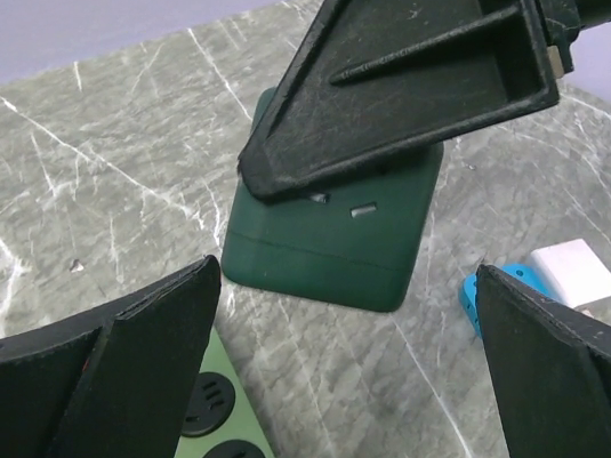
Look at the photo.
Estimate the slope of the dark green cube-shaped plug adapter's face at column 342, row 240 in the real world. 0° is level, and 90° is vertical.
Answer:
48 degrees.
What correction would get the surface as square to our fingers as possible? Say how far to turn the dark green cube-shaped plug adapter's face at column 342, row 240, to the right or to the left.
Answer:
Turn it 11 degrees to the left.
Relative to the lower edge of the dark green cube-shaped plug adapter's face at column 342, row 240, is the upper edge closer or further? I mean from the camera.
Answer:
Closer.
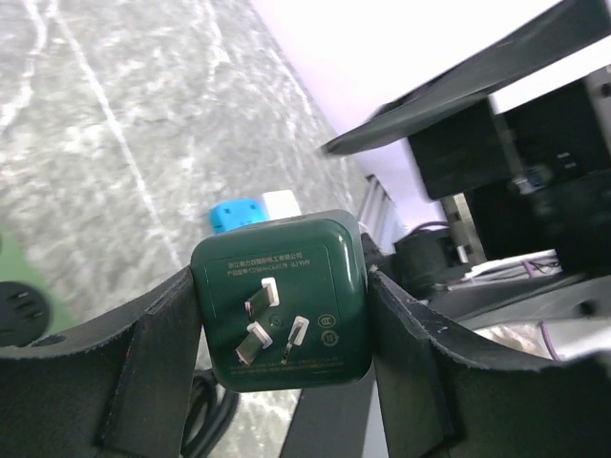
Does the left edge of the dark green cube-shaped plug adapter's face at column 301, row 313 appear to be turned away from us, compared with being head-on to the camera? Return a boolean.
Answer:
True
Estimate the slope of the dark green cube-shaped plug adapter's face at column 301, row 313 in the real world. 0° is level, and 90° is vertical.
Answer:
66 degrees.
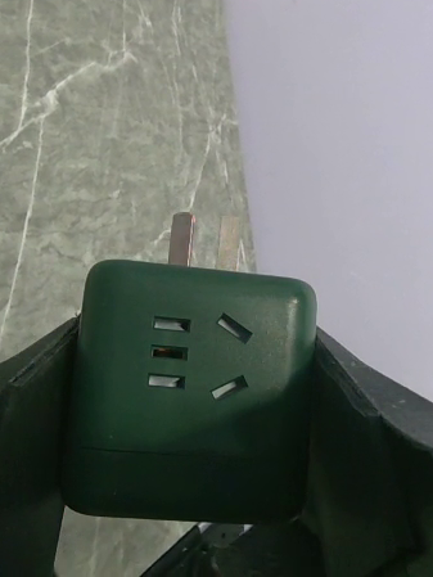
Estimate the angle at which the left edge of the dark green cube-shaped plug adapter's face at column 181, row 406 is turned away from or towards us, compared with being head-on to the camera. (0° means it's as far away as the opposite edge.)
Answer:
2 degrees towards us.
